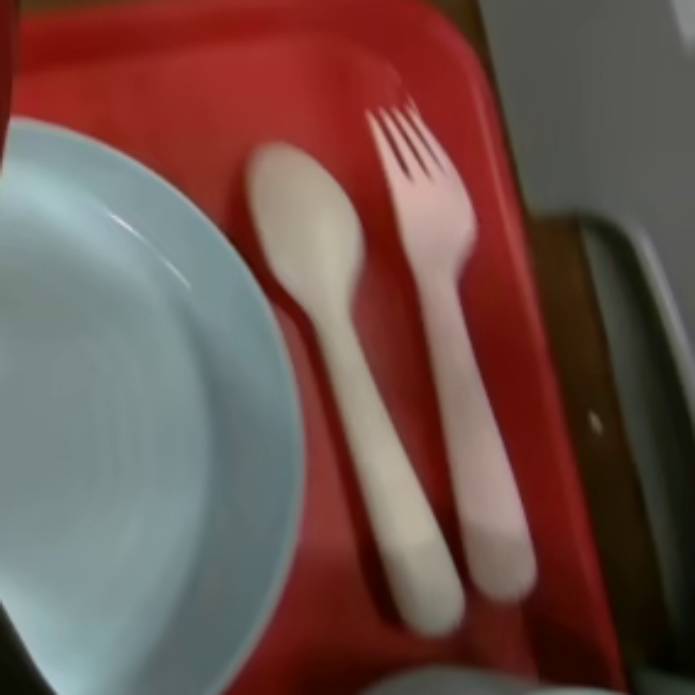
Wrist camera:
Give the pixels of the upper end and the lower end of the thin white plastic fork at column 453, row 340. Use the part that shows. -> column 403, row 103 and column 506, row 601
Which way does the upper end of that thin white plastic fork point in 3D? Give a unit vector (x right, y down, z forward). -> x=-0.16, y=-0.98, z=-0.15
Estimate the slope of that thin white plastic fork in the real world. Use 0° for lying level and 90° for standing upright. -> 3 degrees.
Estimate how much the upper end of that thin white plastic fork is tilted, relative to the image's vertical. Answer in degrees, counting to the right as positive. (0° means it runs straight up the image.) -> -12
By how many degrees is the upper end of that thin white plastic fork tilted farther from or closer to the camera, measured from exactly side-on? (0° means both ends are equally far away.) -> 10 degrees closer.
